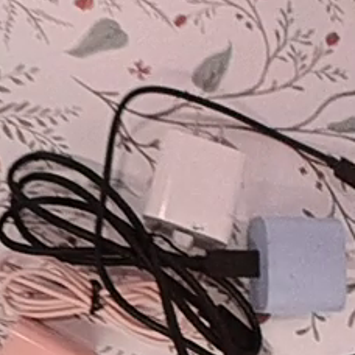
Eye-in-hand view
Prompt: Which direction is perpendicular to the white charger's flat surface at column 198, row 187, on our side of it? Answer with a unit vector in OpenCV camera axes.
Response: (0.09, -0.24, -0.97)

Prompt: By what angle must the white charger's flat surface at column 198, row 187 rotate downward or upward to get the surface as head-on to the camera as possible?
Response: Turn it down by 13°.

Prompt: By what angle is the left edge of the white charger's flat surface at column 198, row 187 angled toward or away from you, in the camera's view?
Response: Toward by 7°.

